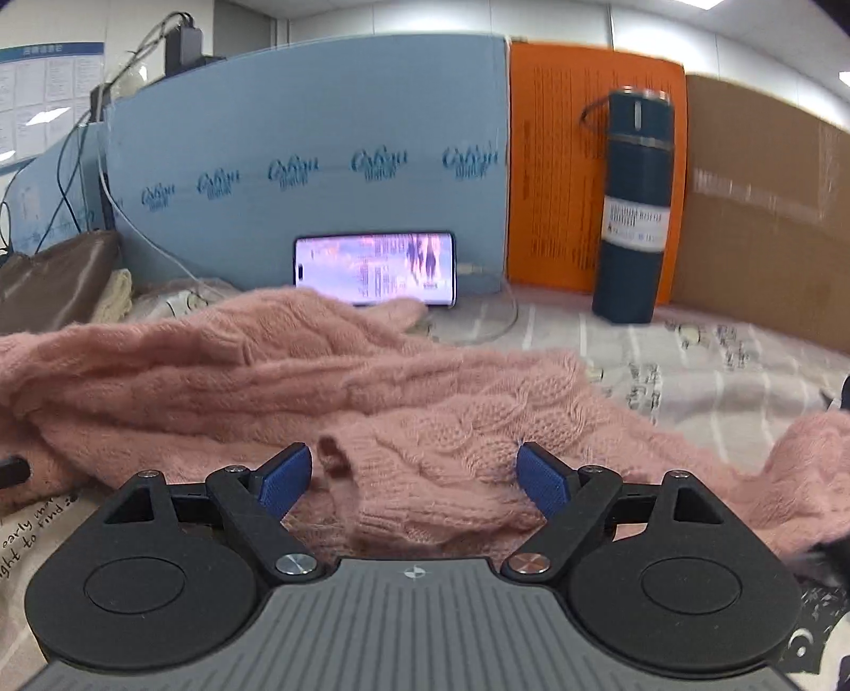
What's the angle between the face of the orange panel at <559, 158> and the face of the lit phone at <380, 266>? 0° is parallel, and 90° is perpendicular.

30 degrees

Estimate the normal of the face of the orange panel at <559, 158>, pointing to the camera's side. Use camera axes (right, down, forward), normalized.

[-0.36, 0.44, -0.82]

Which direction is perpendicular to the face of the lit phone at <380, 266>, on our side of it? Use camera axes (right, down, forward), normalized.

[-0.01, 0.08, -1.00]

